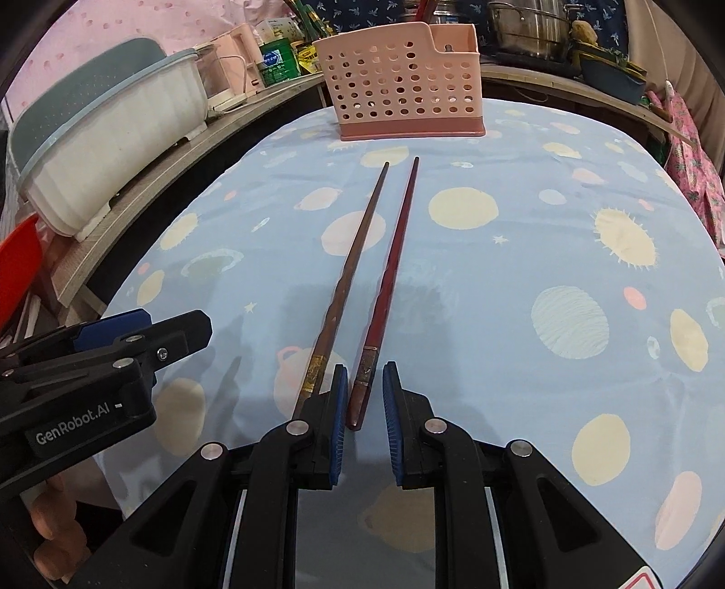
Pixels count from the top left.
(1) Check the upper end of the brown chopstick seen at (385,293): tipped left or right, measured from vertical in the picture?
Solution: Right.
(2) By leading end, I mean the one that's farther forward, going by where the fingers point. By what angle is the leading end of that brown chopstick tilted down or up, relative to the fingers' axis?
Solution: Up by 42°.
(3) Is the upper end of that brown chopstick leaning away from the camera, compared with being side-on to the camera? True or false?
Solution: True.
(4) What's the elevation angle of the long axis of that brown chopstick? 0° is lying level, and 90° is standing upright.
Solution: 1°.
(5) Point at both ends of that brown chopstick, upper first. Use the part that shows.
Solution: (417,157) and (350,429)
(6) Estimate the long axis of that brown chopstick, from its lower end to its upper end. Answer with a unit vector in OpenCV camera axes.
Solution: [0.24, -0.79, 0.57]
